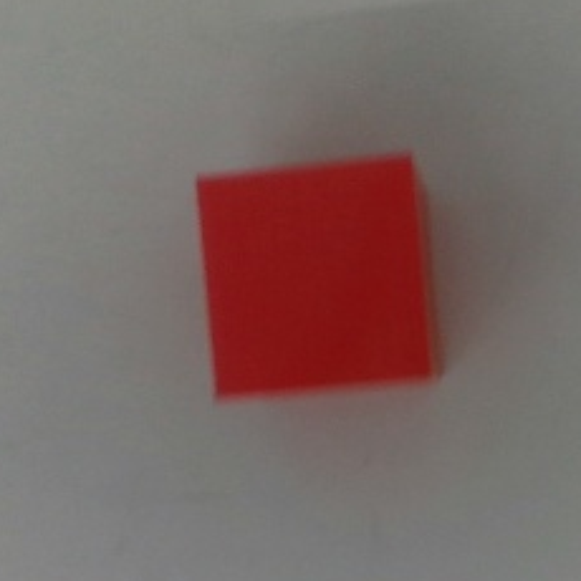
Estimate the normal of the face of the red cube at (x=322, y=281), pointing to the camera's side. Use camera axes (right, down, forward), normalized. [-0.15, -0.04, -0.99]
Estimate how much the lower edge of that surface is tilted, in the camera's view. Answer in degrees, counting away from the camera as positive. -3
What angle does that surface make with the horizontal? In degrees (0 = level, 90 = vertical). 3 degrees
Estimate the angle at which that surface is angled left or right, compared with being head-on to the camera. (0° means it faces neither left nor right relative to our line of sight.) Left by 7 degrees
